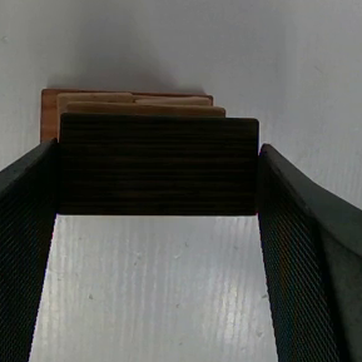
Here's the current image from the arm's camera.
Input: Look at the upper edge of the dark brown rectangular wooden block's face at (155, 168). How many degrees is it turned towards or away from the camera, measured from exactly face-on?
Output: towards by 9 degrees
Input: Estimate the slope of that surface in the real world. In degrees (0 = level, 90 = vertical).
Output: 1 degree
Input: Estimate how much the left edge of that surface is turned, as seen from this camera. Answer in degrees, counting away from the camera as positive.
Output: -5
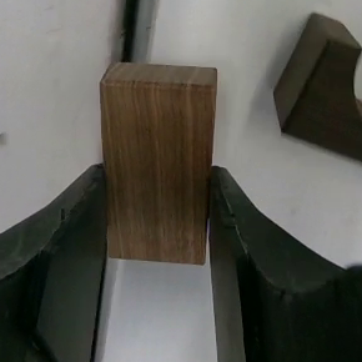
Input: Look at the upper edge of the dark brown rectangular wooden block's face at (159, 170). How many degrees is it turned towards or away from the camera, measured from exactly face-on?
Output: towards by 30 degrees
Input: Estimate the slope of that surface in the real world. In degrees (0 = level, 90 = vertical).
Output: 1 degree
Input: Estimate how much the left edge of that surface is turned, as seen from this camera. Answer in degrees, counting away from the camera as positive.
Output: 8
